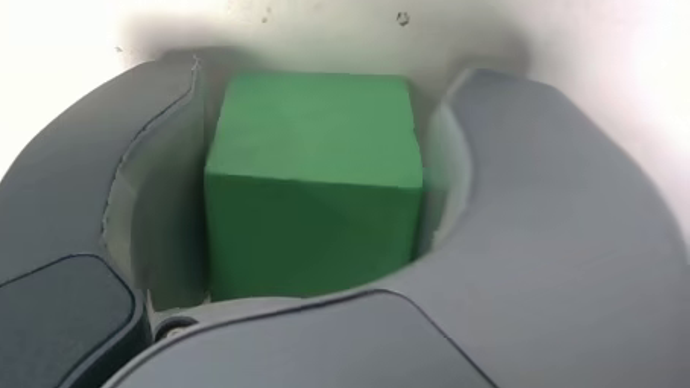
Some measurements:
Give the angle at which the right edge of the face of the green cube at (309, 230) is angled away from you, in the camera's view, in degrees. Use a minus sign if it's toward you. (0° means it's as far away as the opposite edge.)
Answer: -3
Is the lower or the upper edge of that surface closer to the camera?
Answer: The upper edge
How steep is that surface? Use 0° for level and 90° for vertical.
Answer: 4 deg
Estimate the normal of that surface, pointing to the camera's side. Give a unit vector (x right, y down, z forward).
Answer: [0.01, 0.57, -0.82]
